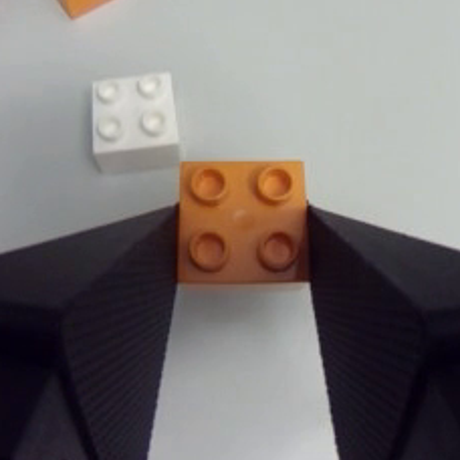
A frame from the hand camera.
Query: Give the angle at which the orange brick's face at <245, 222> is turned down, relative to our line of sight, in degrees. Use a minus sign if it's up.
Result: -10
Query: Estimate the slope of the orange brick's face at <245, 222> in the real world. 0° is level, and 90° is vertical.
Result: 8°
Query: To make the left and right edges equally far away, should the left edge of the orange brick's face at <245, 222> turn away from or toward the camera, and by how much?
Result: turn it away from the camera by 2°
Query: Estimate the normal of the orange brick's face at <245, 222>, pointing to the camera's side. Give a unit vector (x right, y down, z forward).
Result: (0.00, -0.16, -0.99)
